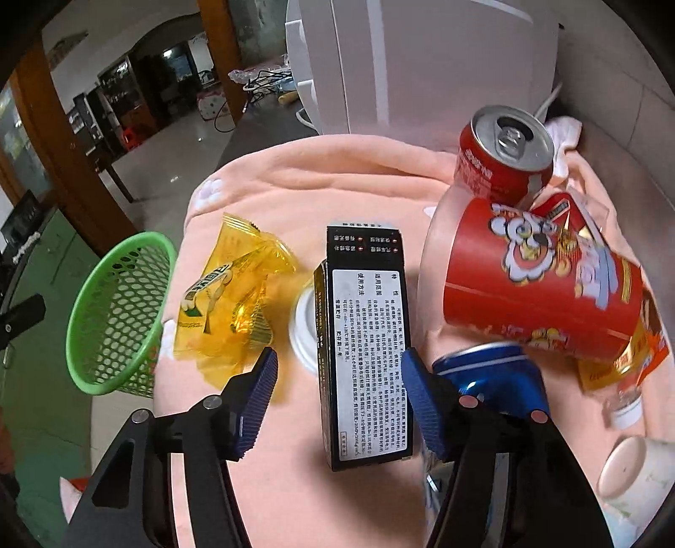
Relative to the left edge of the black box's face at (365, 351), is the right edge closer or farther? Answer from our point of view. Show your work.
Normal (right, down, forward): [0.10, -0.31, -0.95]
Result: Farther.
